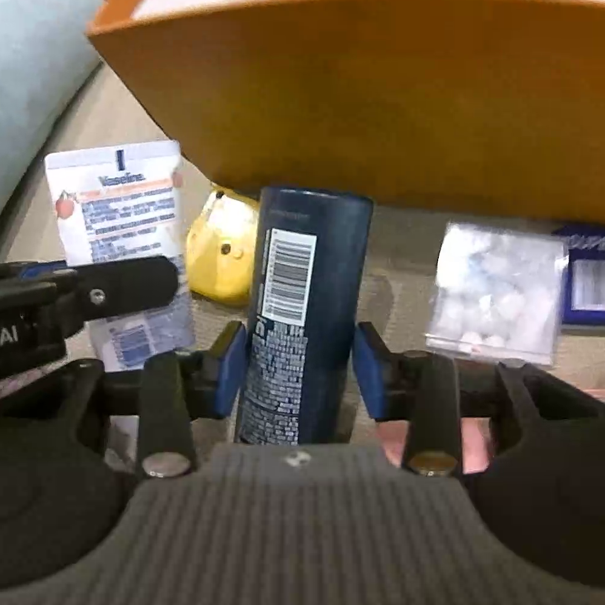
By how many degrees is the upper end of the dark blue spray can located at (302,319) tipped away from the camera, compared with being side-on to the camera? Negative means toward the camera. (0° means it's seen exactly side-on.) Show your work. Ends: upper (317,189); lower (287,448)
Axis, lower to upper (right, down, forward): x=0.11, y=-0.96, z=-0.25
Result: -18
